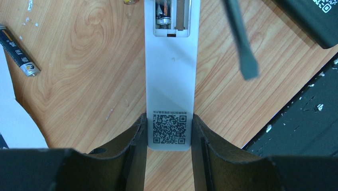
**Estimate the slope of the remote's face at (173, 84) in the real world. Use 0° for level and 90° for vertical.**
2°.

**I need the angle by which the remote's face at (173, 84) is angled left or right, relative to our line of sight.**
0°.

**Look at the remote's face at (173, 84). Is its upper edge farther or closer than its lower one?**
Closer.

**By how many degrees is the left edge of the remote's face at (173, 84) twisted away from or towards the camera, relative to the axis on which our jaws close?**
1° away.

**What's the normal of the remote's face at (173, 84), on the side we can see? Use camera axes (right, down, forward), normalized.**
(-0.03, 0.26, -0.96)

